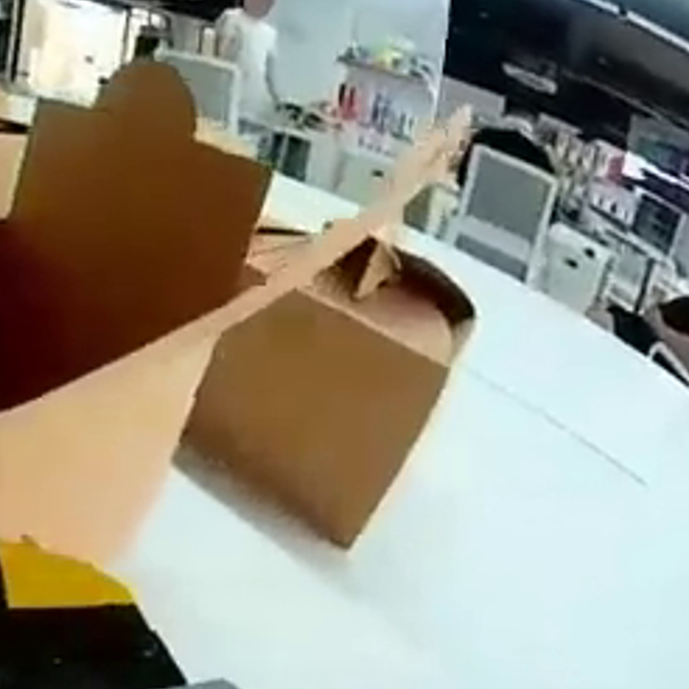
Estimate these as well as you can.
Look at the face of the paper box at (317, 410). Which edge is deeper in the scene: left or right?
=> The left edge.
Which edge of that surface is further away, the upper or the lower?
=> The lower edge.
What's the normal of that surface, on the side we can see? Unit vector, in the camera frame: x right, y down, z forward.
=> [-0.31, 0.21, -0.93]
